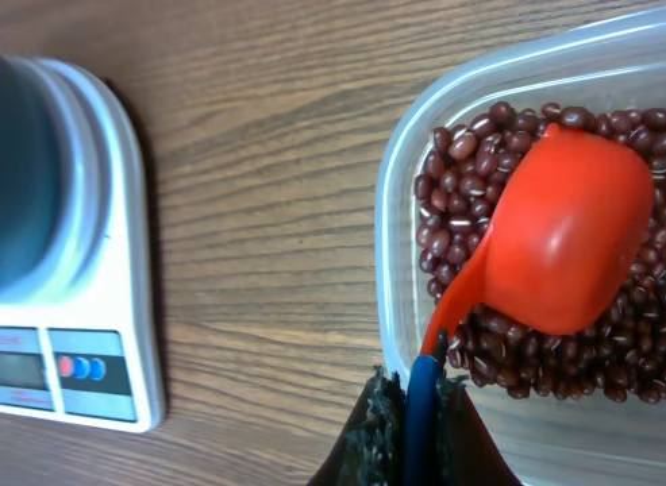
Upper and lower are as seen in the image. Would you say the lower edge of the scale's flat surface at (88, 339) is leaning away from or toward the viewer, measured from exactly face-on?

away

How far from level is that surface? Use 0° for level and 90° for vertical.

6°

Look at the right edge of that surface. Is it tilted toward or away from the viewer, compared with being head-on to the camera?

toward

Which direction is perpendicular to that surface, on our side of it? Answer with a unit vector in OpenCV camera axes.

(-0.52, 0.12, -0.84)

